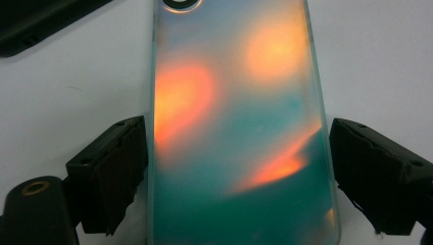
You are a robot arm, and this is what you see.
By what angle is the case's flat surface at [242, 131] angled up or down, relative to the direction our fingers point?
31° up.
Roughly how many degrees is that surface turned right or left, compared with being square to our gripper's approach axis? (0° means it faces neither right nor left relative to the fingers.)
3° right.
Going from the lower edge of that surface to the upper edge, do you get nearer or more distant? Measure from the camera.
More distant.
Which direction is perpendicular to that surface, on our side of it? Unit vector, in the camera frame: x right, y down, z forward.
x=0.04, y=-0.22, z=-0.97
